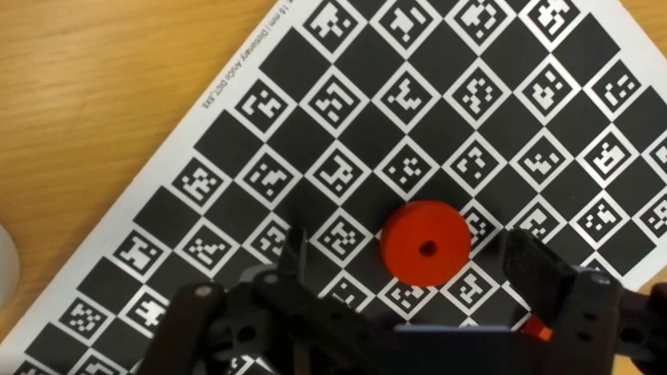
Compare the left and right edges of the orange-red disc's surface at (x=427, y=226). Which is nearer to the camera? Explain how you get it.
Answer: Normal (right, down, forward): (0.07, 0.22, -0.97)
Result: left
